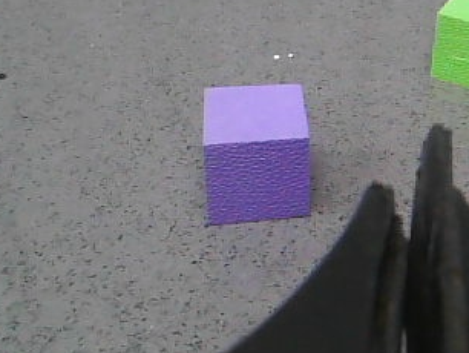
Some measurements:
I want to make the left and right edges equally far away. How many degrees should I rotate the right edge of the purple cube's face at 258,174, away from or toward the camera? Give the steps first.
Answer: Normal (right, down, forward): x=0.03, y=0.61, z=-0.79
Result: Turn it 4 deg toward the camera
